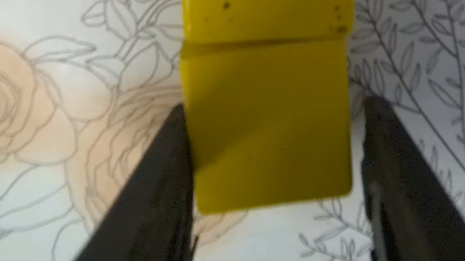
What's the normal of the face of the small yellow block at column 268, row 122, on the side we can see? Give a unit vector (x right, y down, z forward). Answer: [-0.01, 0.61, -0.79]
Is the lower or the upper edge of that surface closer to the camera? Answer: Upper.
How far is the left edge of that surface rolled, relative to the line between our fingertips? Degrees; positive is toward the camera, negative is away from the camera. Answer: 4
